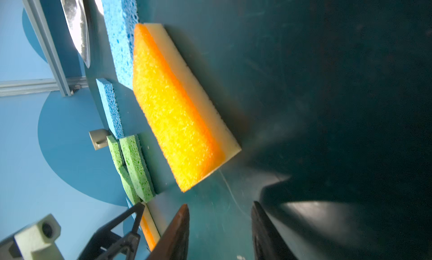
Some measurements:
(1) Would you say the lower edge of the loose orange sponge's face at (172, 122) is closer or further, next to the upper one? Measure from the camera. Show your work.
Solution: Normal (right, down, forward): x=-0.66, y=0.26, z=-0.70
Result: Further
